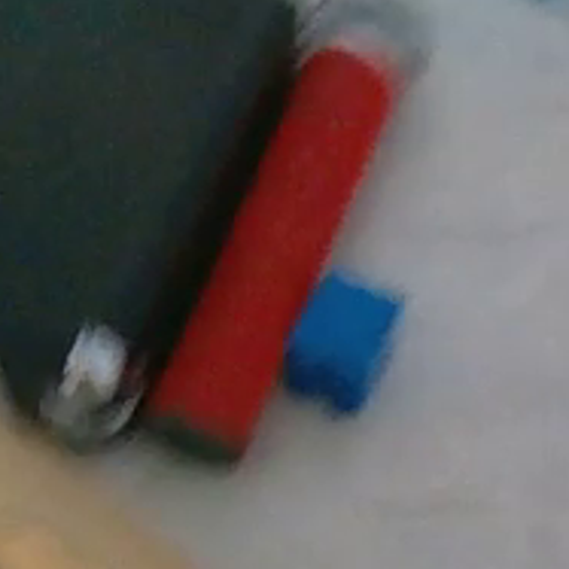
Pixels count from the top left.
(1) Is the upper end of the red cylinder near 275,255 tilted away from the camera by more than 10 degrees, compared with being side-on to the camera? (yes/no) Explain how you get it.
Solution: Ends: upper 366,50; lower 190,451
Axis, lower to upper (right, down, forward): x=0.35, y=-0.77, z=0.53
Result: Yes.
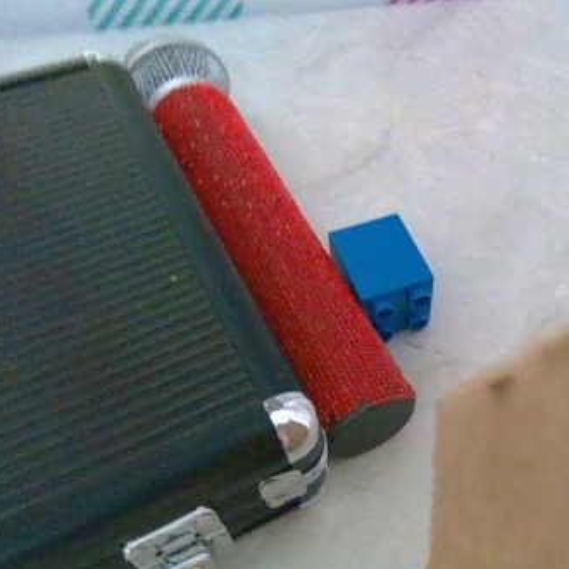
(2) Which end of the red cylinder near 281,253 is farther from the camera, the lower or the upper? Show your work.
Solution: Ends: upper 159,37; lower 388,439
Axis, lower to upper (right, down, forward): x=-0.39, y=-0.72, z=0.58
Result: The upper end.
